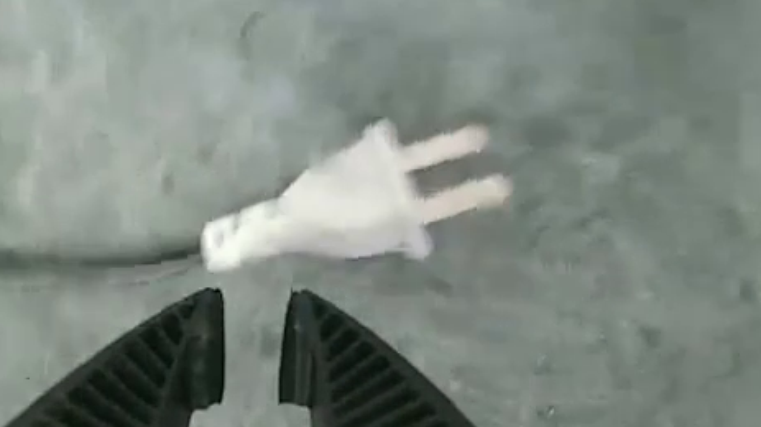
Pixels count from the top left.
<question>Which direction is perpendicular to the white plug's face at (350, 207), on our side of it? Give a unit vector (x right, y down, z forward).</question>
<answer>x=0.16, y=0.36, z=-0.92</answer>
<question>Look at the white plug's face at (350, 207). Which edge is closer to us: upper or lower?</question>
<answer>upper</answer>
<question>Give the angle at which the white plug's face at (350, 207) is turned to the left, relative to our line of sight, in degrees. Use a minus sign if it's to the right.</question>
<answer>-7</answer>
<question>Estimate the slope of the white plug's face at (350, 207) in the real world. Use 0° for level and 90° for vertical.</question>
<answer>0°</answer>
